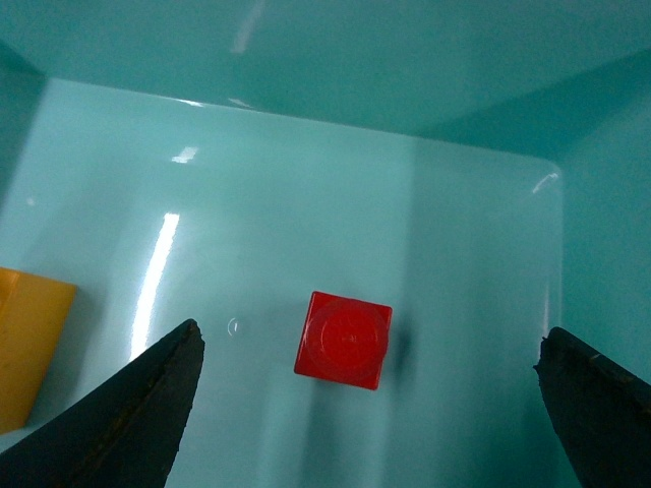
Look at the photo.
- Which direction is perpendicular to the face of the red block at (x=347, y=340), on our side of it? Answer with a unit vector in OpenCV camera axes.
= (-0.06, -0.16, -0.99)
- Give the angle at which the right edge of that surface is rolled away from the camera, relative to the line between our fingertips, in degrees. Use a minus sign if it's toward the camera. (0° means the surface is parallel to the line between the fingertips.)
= -2
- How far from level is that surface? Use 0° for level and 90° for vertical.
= 7°
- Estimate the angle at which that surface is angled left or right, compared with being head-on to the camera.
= 0°
